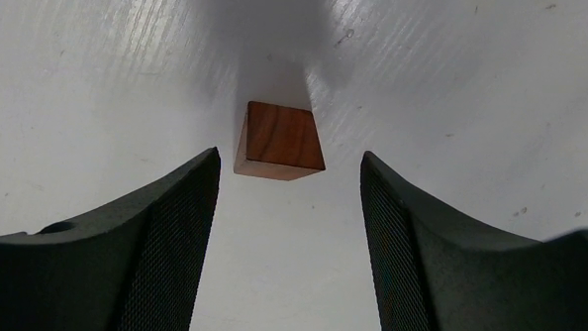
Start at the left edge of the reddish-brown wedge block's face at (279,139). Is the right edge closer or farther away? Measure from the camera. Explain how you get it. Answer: Normal (right, down, forward): [0.20, -0.61, -0.77]
Result: farther away
